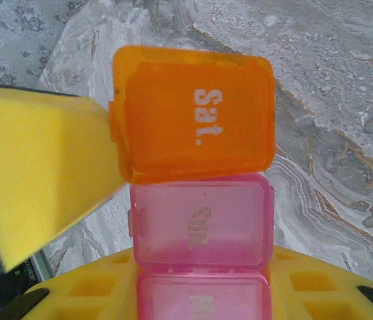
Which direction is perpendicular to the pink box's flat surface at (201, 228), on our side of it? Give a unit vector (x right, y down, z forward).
x=-0.10, y=0.13, z=-0.99

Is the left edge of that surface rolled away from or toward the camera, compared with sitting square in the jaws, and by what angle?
away by 3 degrees

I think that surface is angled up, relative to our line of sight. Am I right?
no

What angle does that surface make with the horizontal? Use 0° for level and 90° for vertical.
35 degrees

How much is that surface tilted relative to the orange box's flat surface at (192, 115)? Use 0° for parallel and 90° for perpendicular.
7 degrees

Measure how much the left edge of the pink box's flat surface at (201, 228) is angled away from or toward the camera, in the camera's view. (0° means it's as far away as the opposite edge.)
away by 3 degrees

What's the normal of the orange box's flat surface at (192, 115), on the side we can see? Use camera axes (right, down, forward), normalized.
x=0.01, y=0.09, z=-1.00

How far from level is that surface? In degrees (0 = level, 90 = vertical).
40 degrees

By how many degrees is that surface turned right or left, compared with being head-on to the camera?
right by 2 degrees

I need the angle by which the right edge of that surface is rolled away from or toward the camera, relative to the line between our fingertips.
away by 3 degrees

